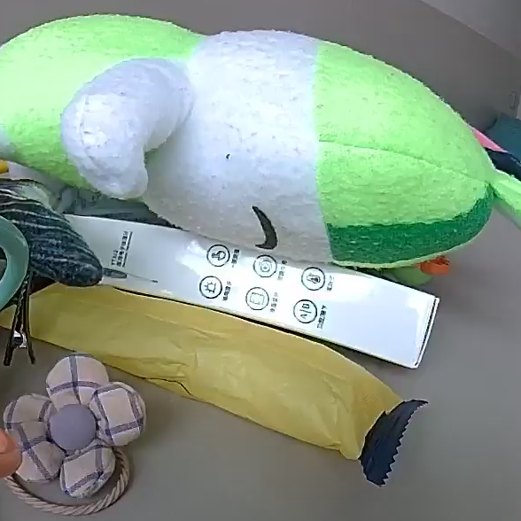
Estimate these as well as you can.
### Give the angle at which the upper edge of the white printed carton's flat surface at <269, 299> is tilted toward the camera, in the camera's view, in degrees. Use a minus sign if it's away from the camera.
-6

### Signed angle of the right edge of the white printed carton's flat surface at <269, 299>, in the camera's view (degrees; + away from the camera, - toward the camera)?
-11

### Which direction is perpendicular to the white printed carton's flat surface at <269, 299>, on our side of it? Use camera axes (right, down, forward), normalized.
[-0.21, -0.17, -0.96]

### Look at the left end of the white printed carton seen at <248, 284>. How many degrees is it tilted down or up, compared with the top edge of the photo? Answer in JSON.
{"direction": "up", "degrees": 15}

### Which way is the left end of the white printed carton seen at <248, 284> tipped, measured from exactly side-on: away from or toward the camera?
away

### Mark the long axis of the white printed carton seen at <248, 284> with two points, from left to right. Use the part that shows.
<63, 247> and <428, 342>

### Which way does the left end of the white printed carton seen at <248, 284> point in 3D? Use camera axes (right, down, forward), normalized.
[-0.94, -0.23, 0.24]

